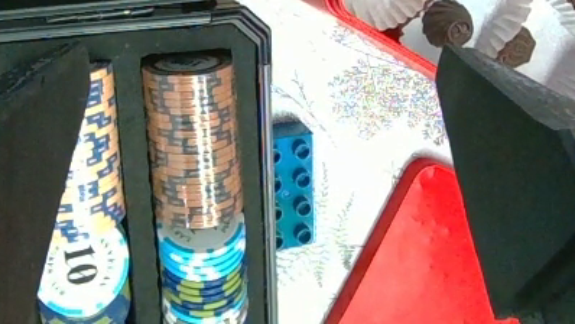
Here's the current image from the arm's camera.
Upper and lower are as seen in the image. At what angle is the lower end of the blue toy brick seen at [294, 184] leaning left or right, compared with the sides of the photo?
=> 1 degree right
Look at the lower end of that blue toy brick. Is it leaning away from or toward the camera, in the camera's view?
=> Away
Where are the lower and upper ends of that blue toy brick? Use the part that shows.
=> [295, 249] and [292, 122]
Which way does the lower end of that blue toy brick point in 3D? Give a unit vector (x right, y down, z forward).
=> [0.02, 0.92, 0.40]
